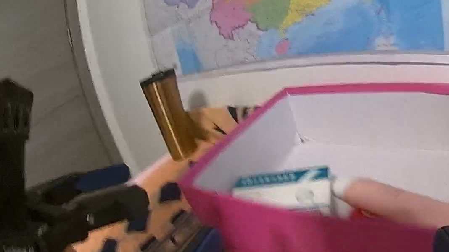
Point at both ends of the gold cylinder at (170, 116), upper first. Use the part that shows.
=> (154, 74) and (187, 157)
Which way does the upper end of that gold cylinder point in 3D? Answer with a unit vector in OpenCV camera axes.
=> [-0.31, -0.87, -0.37]
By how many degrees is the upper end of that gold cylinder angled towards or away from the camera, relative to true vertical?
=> 3° towards the camera
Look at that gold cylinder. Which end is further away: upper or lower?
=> the lower end
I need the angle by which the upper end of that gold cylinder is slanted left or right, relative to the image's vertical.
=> 21° left
